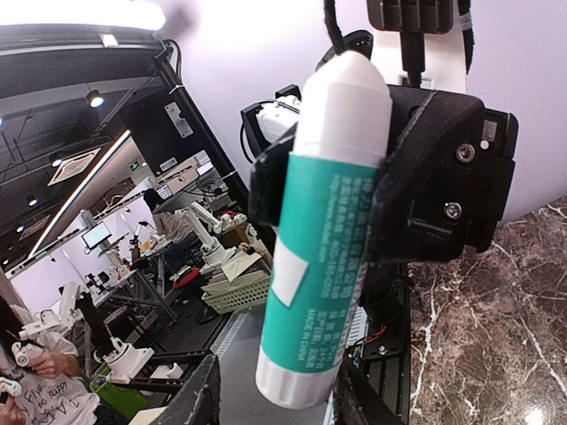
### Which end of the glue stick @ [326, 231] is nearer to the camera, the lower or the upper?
the upper end

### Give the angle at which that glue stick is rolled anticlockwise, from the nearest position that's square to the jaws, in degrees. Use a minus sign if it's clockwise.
-9

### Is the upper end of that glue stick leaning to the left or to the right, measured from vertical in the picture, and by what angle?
to the right by 10°

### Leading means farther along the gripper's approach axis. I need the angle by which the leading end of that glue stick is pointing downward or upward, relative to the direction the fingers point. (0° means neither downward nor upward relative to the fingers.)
upward by 75°

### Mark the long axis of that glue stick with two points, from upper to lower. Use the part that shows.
[353, 51] and [287, 408]

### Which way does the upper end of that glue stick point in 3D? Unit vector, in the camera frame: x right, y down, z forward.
(0.15, -0.97, -0.18)

